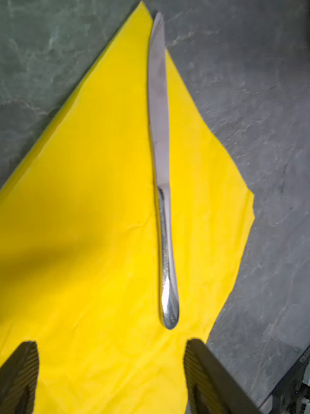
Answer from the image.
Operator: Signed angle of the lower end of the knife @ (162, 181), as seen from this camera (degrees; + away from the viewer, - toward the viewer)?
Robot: 7
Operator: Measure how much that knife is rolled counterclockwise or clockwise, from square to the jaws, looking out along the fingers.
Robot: counterclockwise by 6°
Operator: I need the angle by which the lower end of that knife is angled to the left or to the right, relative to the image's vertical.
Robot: to the right by 3°
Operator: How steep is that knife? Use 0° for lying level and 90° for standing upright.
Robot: 0°
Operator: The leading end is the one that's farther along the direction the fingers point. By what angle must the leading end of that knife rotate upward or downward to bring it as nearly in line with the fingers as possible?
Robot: turn it downward by 75°
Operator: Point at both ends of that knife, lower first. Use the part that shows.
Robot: (170, 329) and (154, 13)
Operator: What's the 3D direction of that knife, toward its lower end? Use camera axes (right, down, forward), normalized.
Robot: x=0.06, y=0.98, z=0.18
